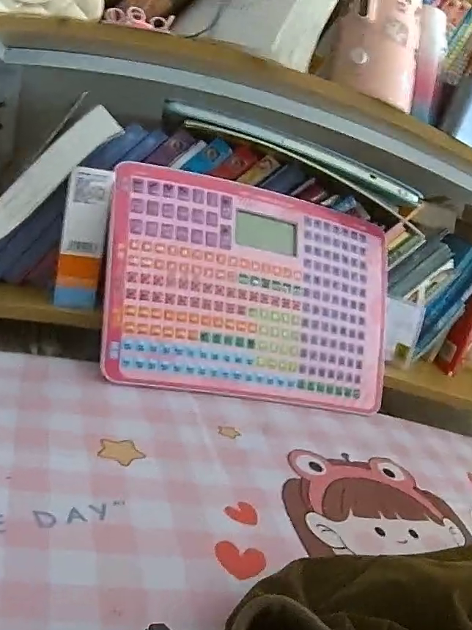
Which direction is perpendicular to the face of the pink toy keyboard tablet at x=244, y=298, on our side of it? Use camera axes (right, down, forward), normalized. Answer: x=0.42, y=-0.11, z=-0.90
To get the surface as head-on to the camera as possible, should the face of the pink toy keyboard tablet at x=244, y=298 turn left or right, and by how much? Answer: Turn it left by 26 degrees
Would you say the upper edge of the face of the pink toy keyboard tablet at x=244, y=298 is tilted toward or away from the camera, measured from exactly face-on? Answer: Away
